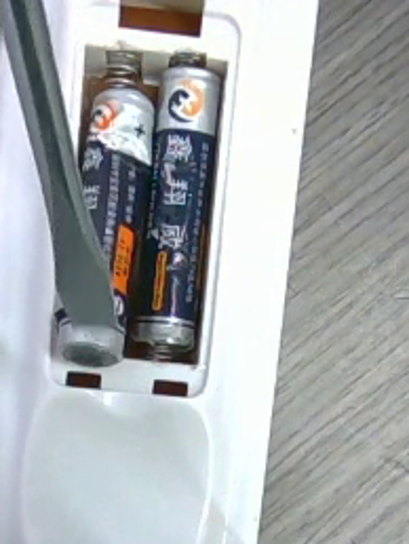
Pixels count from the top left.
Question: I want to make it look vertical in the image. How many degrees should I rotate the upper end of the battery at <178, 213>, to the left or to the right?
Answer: Turn it left by 7°.

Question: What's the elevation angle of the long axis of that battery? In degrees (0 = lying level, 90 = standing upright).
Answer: 2°.

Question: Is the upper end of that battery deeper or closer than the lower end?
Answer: Deeper.

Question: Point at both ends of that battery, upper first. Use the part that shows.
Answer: <197, 52> and <161, 357>

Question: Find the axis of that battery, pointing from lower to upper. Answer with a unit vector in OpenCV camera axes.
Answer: [0.11, -0.97, 0.21]

